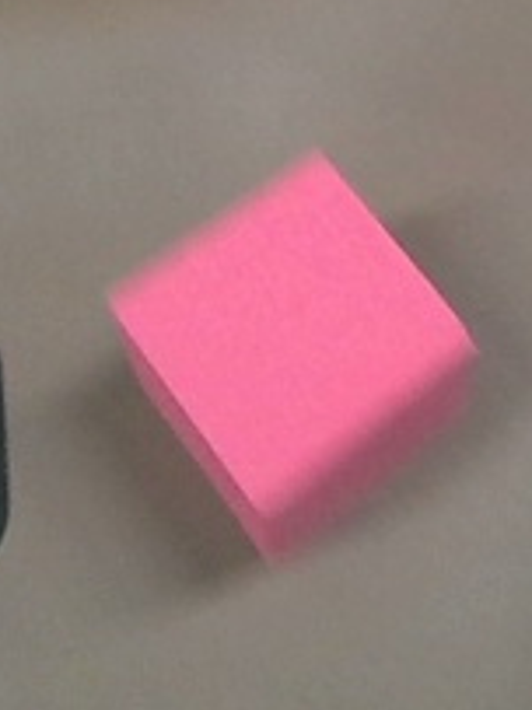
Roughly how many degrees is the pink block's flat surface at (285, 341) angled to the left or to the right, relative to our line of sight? To the left by 3 degrees
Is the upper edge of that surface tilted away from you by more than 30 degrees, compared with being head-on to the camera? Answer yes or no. No
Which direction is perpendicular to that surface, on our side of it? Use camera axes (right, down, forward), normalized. (-0.06, -0.26, -0.96)
